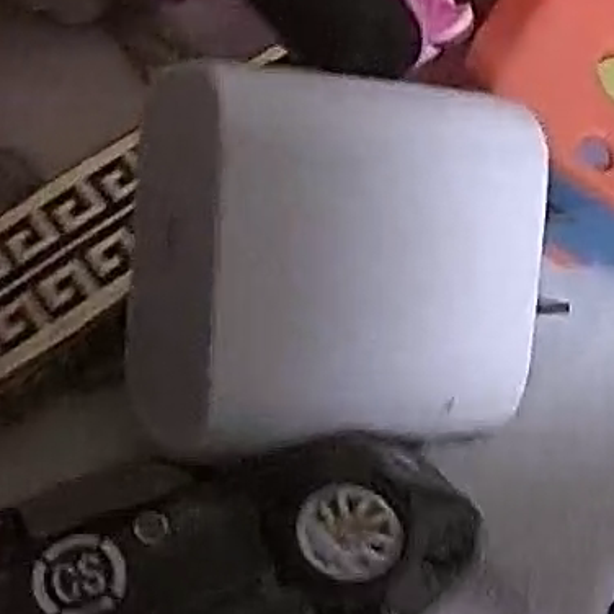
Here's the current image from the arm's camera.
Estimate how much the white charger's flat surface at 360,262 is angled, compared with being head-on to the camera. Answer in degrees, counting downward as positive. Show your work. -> Normal (right, down, forward): x=0.44, y=0.10, z=-0.89
Result: 4
